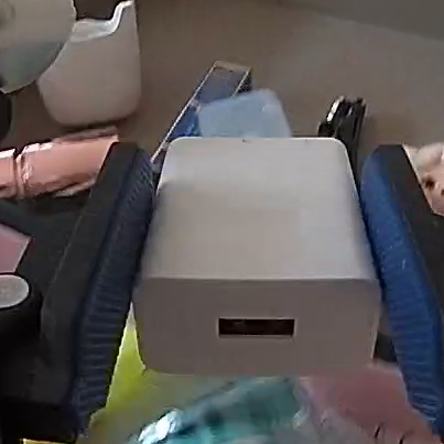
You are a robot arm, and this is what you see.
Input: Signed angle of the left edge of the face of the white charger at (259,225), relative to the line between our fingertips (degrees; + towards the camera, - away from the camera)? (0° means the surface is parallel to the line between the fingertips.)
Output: -3
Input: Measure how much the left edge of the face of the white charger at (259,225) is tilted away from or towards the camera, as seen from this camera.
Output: away from the camera by 4°
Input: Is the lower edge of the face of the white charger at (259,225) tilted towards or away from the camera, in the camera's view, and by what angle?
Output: towards the camera by 50°
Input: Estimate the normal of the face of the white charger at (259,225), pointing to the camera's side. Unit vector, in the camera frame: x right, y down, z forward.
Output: x=-0.07, y=-0.77, z=-0.63
